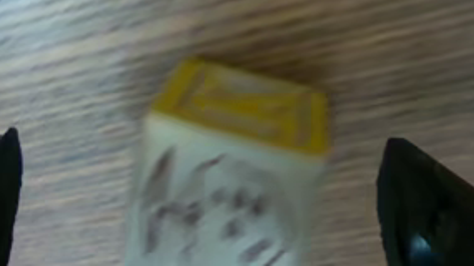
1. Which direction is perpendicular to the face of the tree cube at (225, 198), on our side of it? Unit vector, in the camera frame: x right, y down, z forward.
x=-0.12, y=0.38, z=-0.92
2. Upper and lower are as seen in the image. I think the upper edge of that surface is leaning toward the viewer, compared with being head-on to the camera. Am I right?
yes
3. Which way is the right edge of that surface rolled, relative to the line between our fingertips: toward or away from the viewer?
toward
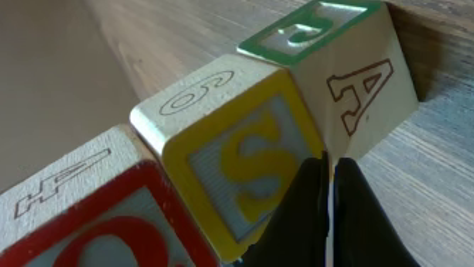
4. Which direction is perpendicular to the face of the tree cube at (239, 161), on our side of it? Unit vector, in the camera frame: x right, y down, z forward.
x=0.37, y=0.24, z=-0.90
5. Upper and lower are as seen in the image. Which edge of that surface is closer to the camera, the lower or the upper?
upper
